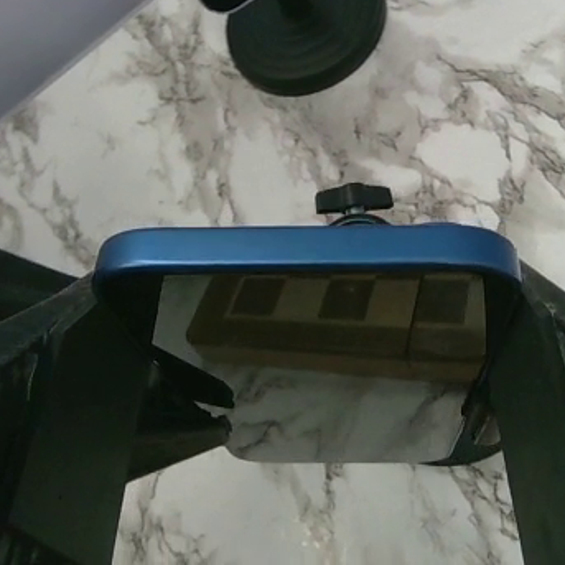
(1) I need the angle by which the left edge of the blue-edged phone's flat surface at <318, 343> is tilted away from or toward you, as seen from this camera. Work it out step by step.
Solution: Normal (right, down, forward): x=-0.06, y=0.90, z=-0.44
Result: away from me by 4°
